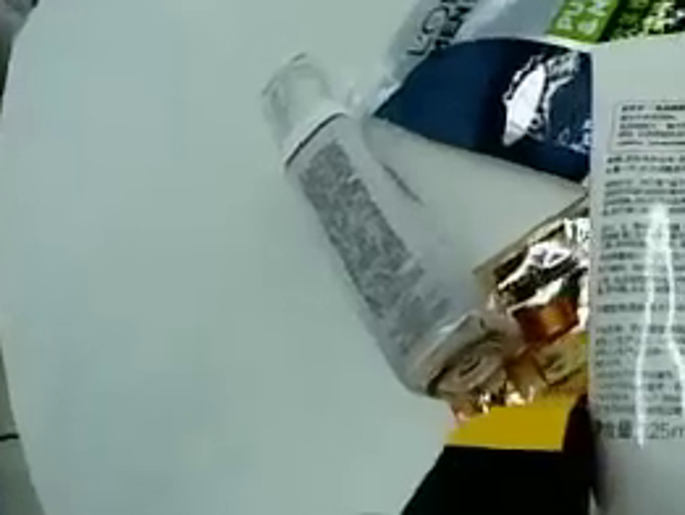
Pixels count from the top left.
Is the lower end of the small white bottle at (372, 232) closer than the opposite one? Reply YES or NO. YES
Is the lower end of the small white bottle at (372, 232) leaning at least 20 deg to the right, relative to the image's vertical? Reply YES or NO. YES
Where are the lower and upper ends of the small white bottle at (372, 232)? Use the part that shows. (480, 389) and (286, 62)
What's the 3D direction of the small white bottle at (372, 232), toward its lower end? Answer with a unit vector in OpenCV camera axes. (0.39, 0.69, -0.61)
